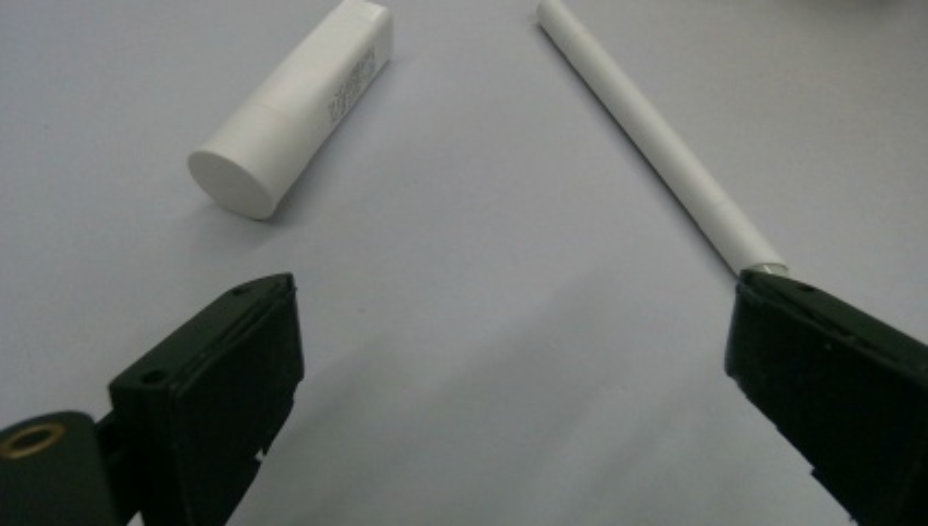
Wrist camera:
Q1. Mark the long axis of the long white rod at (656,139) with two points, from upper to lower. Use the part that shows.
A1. (543,1) and (771,282)

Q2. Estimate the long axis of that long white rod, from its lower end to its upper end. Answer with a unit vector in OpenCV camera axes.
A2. [-0.38, -0.81, 0.45]

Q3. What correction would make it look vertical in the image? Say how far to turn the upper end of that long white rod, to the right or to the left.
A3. turn it 39° to the right

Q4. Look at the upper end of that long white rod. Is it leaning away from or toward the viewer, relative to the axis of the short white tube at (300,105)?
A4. toward the viewer

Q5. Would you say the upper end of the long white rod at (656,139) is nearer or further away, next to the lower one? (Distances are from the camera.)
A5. further away

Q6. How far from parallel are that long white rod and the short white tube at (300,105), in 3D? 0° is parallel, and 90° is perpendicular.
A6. 41°

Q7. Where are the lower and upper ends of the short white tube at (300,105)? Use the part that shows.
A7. (218,203) and (383,6)

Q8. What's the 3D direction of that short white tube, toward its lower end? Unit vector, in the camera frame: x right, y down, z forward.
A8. [-0.31, 0.78, -0.54]

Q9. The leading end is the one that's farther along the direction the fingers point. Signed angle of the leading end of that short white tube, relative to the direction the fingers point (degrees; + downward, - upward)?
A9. -38

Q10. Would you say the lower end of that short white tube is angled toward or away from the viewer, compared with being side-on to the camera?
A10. toward the viewer

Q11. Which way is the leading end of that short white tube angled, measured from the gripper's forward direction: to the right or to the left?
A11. to the right

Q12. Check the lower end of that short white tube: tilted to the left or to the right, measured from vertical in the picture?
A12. to the left

